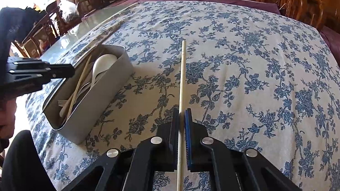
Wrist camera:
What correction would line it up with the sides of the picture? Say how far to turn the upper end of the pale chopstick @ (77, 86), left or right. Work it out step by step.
Ends: upper (92, 54); lower (67, 120)
Result: Turn it left by 20 degrees
